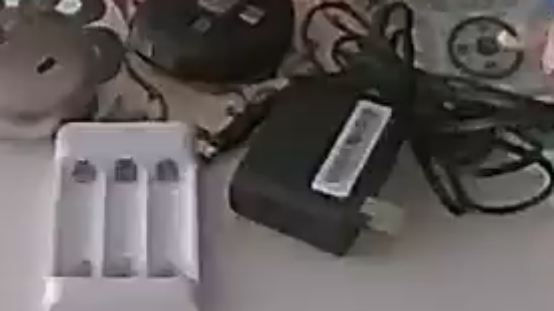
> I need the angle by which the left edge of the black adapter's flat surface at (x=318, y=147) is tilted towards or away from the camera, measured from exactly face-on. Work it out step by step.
Normal (right, down, forward): x=-0.06, y=-0.51, z=-0.86
Result: away by 2°
